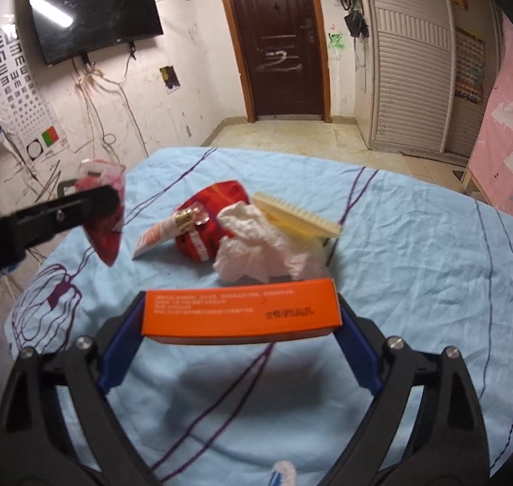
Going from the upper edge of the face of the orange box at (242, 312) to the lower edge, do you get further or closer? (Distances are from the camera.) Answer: closer
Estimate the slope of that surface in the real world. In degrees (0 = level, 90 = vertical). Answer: 9 deg
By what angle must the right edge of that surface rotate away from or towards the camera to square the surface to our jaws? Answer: turn it 4 deg away from the camera
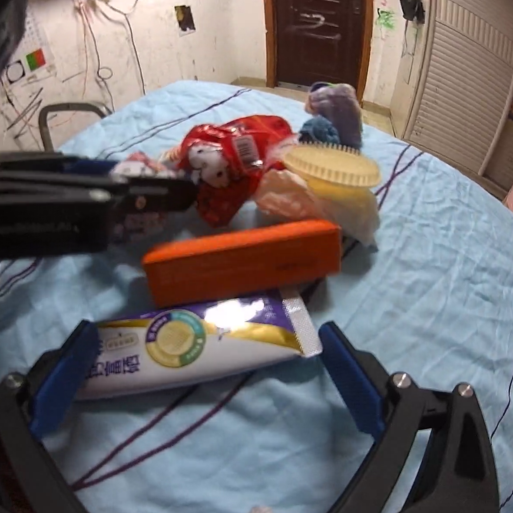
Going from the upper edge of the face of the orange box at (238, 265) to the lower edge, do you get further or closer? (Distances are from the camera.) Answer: further
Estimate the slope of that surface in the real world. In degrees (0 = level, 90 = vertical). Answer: 50 deg
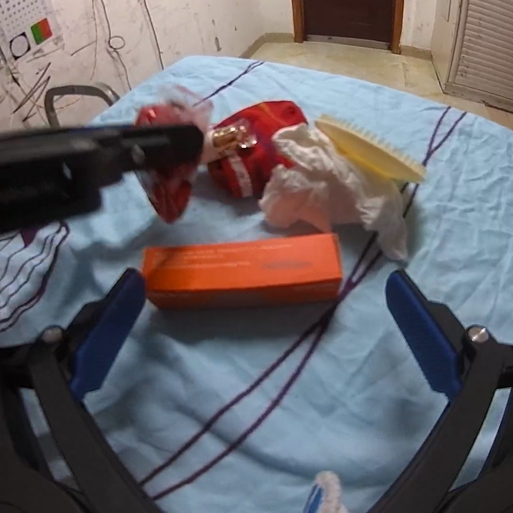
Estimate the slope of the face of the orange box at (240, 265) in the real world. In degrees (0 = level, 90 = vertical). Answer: 1 deg
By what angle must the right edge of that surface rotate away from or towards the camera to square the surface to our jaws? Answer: turn it 6 deg away from the camera
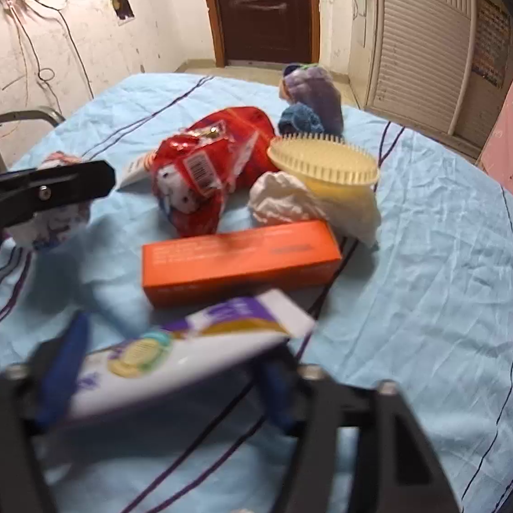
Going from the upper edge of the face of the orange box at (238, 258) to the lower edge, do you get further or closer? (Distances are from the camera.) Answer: closer
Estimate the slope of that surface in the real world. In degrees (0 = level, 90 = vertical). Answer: 1 deg
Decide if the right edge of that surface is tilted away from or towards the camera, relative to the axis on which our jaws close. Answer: towards the camera
